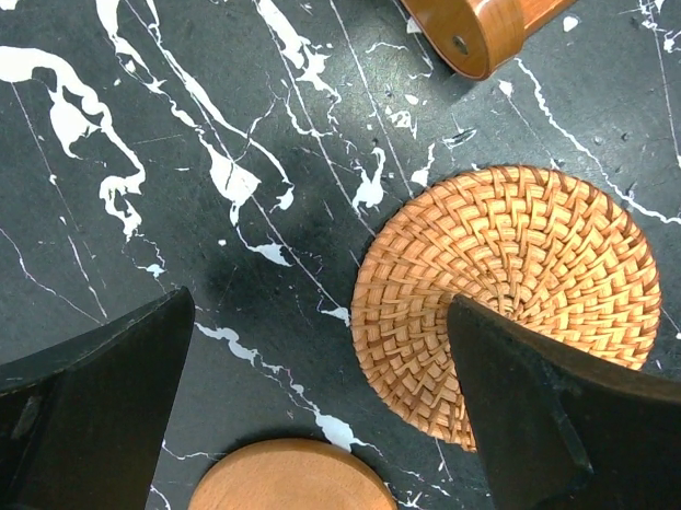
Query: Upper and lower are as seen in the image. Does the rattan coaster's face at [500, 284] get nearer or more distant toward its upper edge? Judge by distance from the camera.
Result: nearer
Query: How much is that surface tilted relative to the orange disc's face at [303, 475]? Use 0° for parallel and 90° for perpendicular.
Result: 6°
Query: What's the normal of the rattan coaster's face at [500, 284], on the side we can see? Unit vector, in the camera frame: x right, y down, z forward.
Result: x=-0.04, y=0.19, z=-0.98
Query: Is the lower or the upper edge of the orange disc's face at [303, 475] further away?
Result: the lower edge
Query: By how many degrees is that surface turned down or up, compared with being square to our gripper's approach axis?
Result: 34° up
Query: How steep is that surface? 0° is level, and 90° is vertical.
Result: 4°
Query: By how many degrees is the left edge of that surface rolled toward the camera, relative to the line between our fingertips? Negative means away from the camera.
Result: -3
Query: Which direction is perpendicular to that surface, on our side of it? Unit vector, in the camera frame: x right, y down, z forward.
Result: x=-0.03, y=0.28, z=-0.96
